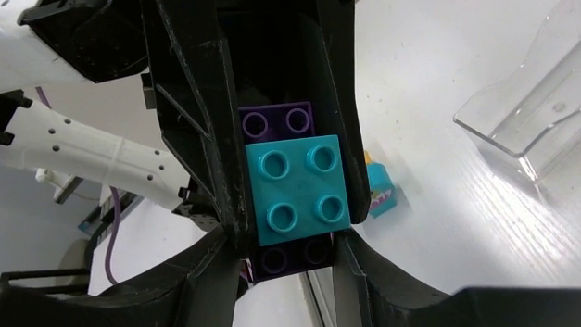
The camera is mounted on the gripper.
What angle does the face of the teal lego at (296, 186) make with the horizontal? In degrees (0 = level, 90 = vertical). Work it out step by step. Normal (right, down, forward): x=0.25, y=-0.12, z=-0.96
Up: x=-0.65, y=-0.43, z=-0.63
Result: 60°
